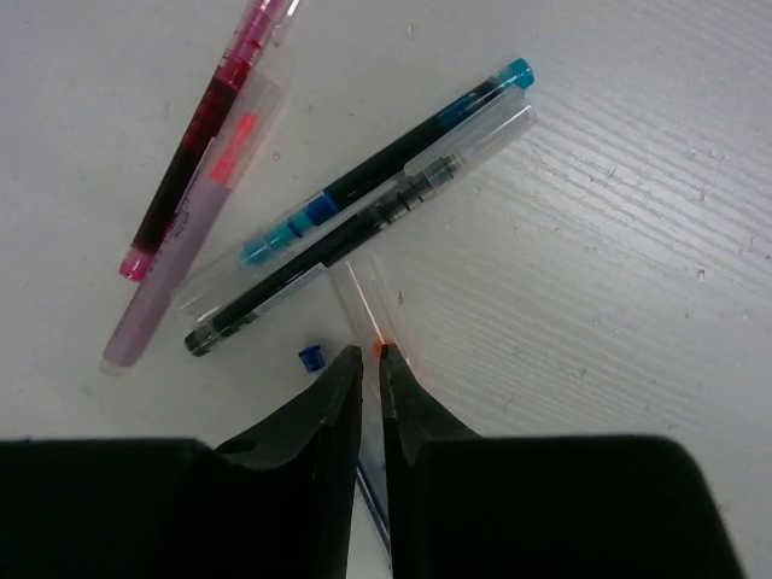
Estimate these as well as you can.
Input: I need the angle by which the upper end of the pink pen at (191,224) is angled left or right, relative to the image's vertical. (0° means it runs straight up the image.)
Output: Right by 28 degrees.
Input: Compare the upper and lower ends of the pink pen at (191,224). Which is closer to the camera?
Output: Upper.
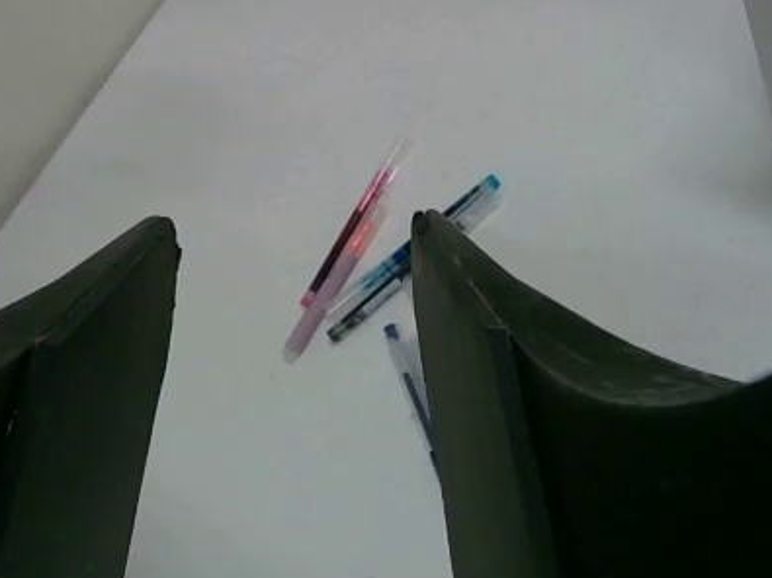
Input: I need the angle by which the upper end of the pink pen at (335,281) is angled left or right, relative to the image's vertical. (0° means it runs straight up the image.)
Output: Right by 32 degrees.
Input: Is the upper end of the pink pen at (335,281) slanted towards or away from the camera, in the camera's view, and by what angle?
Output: Away by 8 degrees.
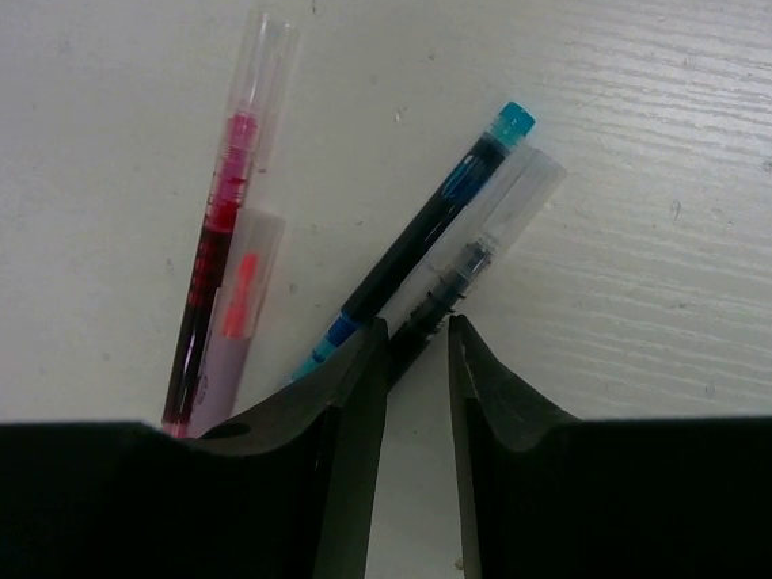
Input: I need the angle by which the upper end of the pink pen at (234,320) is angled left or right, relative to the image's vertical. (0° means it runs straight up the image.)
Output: Right by 14 degrees.
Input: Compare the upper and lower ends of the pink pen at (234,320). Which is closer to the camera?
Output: Upper.
